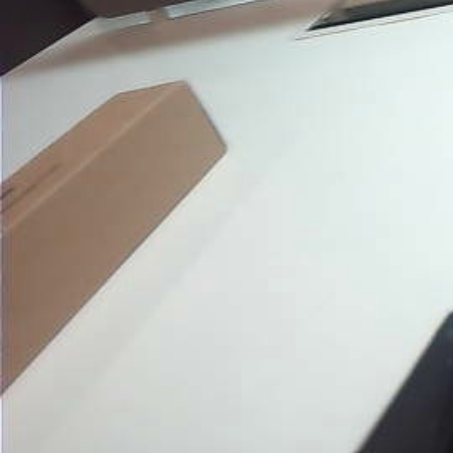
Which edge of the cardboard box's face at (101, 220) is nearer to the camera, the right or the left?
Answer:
left
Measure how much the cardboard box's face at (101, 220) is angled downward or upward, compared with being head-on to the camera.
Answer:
up by 7 degrees
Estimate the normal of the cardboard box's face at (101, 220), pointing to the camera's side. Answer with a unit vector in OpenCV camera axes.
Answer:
[0.74, -0.09, -0.67]
